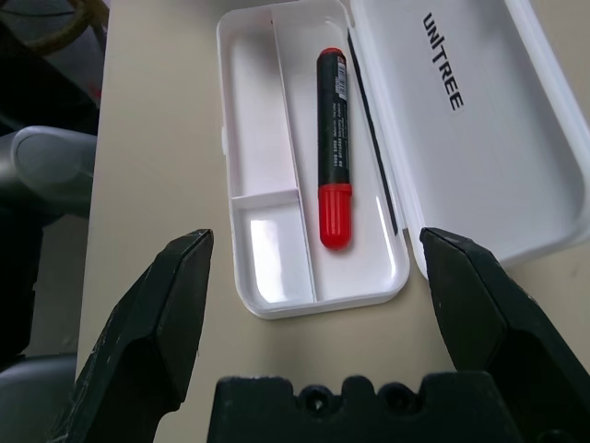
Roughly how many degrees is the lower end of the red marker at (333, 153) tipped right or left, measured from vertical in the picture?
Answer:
1° right
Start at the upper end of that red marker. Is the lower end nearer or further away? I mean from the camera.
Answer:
nearer
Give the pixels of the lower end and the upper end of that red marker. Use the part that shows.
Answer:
(335, 249) and (331, 48)
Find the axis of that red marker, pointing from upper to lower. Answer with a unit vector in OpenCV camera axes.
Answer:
[-0.02, 0.95, -0.31]
